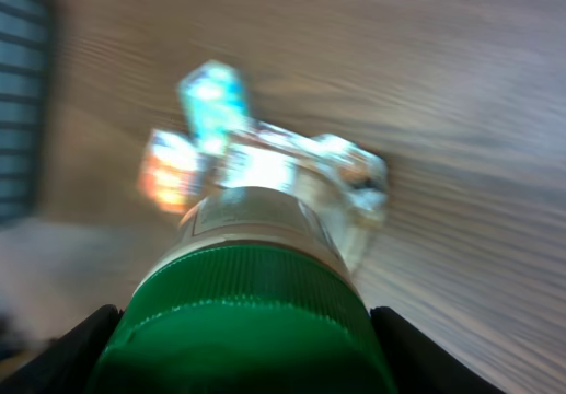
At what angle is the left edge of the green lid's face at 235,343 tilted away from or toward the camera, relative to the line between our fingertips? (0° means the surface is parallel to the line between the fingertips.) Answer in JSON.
{"direction": "none", "degrees": 0}
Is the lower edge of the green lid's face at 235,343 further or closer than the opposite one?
further
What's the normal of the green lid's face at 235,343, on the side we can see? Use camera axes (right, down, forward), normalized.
x=0.06, y=0.20, z=-0.98
